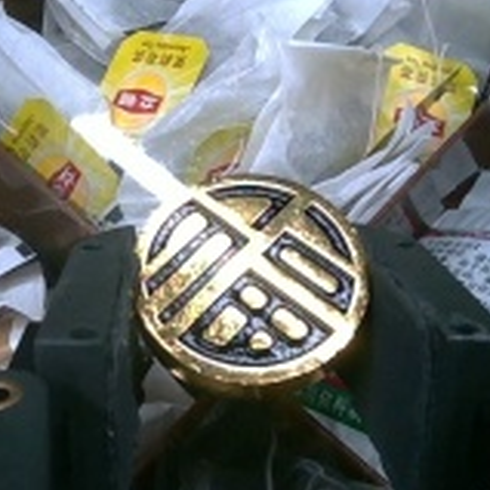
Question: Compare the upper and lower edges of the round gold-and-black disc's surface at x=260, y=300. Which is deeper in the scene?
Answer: upper

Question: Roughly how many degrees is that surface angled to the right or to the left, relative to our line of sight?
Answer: 0 degrees

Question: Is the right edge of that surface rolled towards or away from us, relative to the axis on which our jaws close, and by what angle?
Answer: 6 degrees towards

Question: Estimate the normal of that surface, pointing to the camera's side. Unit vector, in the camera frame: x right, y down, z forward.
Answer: x=-0.02, y=-0.50, z=-0.87

